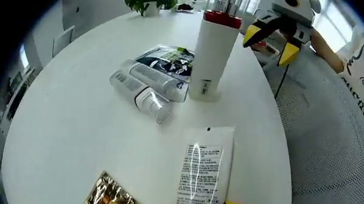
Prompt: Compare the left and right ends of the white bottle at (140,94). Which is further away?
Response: the left end

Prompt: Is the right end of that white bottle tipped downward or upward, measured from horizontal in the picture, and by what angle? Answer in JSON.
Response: {"direction": "down", "degrees": 35}

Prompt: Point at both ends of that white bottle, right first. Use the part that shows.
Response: (169,114) and (111,75)

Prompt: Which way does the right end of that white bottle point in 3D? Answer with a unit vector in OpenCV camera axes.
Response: (0.79, 0.54, -0.31)

